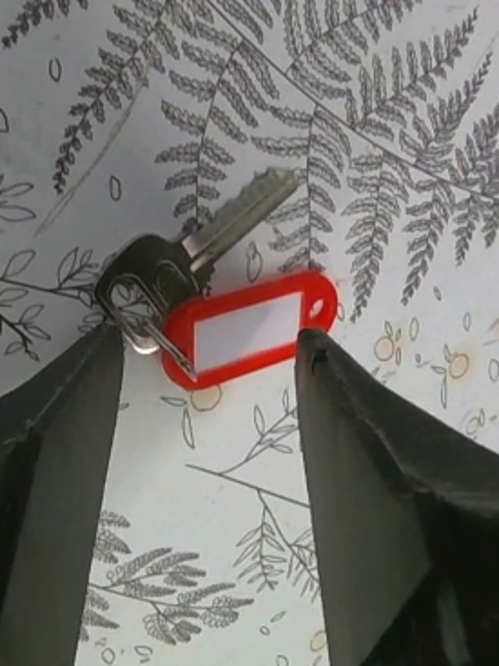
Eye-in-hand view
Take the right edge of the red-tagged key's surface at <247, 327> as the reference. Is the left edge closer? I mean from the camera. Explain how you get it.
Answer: Normal (right, down, forward): (0.55, 0.38, -0.74)
Result: Yes.
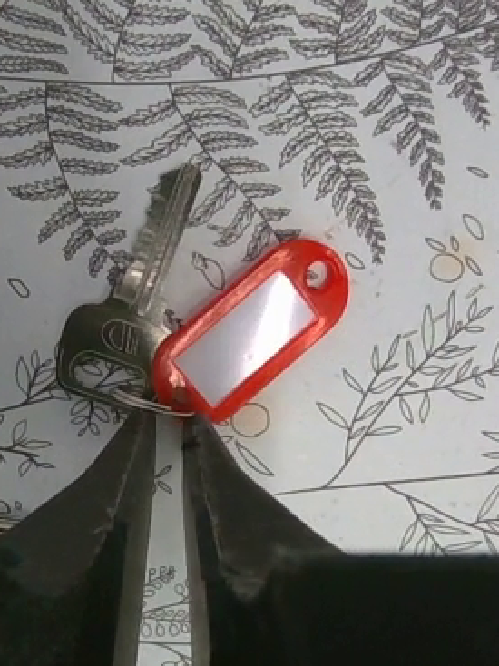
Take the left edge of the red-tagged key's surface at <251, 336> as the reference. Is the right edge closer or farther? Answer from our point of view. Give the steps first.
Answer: Normal (right, down, forward): (0.28, 0.08, -0.96)
Result: Farther.
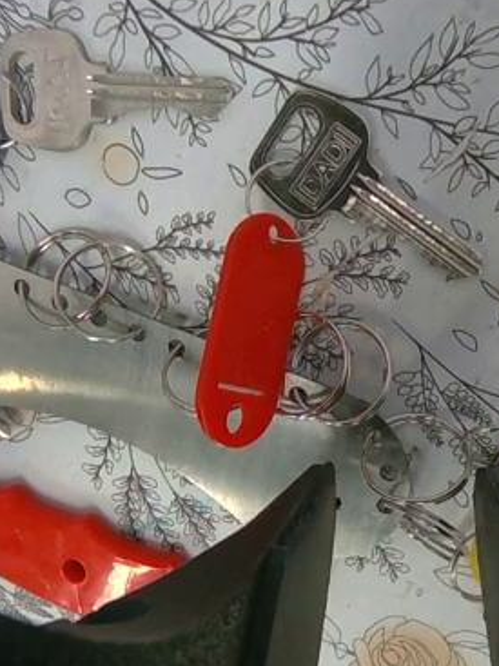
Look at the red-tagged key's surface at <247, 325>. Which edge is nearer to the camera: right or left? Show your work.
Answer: Normal (right, down, forward): (0.57, 0.03, -0.82)
Result: The left edge.
